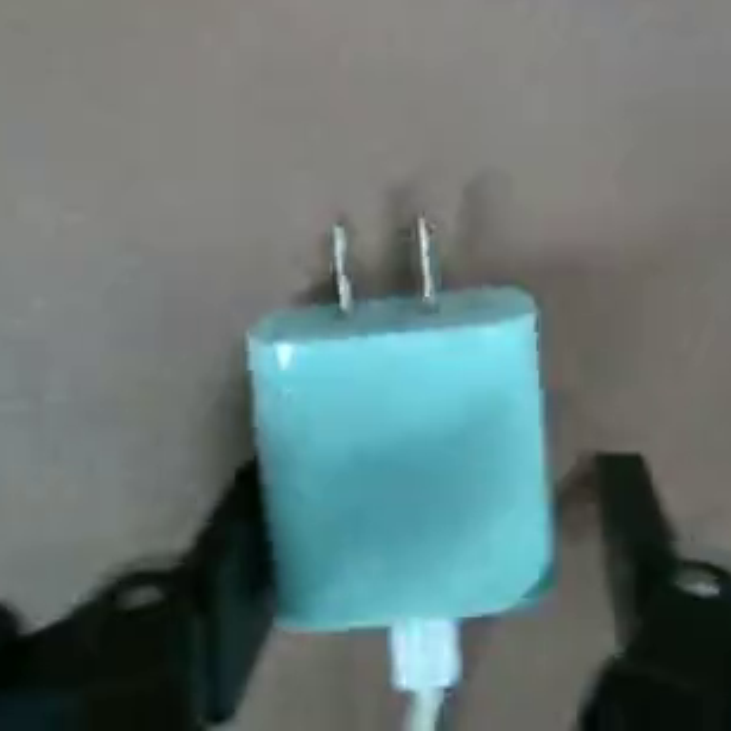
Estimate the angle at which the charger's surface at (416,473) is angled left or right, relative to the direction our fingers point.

4° right

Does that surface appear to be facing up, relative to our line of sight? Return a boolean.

false

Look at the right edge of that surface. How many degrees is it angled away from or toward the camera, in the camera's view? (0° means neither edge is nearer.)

2° toward

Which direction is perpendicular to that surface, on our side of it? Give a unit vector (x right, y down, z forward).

x=-0.08, y=0.23, z=-0.97

